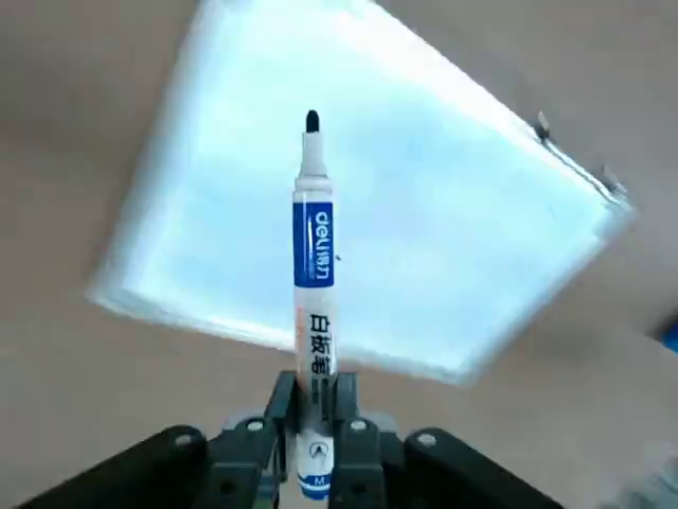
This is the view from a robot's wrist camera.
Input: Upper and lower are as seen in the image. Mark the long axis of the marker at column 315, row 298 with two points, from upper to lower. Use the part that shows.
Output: column 314, row 110 and column 317, row 500
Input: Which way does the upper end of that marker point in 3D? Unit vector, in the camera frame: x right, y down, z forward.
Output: (0.00, -1.00, -0.09)
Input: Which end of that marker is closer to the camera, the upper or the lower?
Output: upper
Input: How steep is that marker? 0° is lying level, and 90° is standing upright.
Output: 30°
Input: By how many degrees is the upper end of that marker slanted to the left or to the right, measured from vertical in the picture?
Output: 0°
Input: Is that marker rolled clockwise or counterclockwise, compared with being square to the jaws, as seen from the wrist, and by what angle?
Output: 0°
